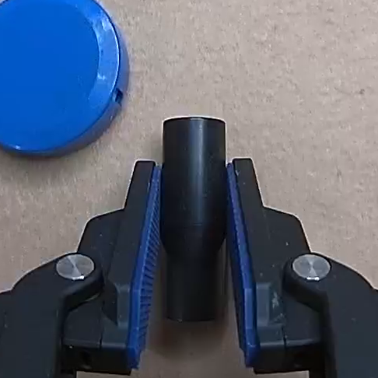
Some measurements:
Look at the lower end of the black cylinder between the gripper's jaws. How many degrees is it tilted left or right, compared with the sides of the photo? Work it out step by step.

Ends: lower (194, 321); upper (191, 117)
Result: Right by 1 degree

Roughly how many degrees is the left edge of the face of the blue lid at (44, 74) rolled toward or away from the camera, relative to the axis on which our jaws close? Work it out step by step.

Normal (right, down, forward): (-0.09, -0.02, -1.00)
Line between the fingertips: (1.00, 0.00, 0.00)
Result: Away from the camera by 5 degrees

